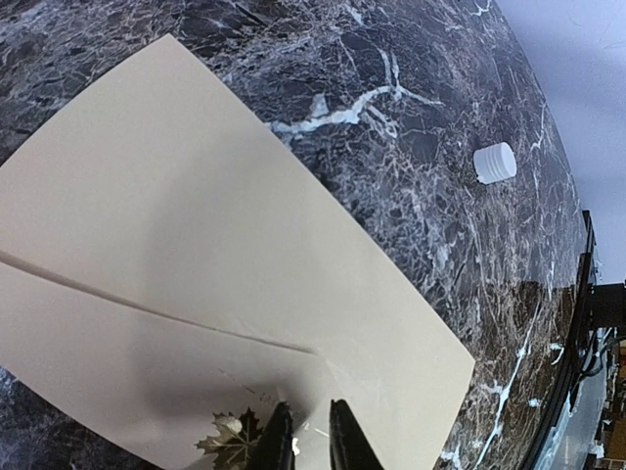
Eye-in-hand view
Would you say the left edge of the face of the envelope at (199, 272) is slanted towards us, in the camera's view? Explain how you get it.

Normal (right, down, forward): x=0.57, y=-0.15, z=-0.81
Result: yes

